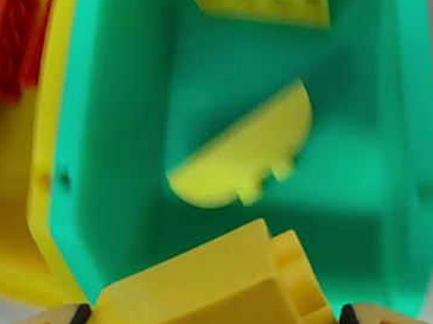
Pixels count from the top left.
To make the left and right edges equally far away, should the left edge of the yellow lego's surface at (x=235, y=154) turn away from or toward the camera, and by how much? Turn it toward the camera by 12 deg.
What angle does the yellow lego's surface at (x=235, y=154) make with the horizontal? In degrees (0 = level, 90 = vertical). 2 deg.
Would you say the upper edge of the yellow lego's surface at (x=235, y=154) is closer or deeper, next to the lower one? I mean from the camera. Deeper.
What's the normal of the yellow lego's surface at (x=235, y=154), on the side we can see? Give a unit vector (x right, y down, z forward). (-0.24, -0.13, -0.96)
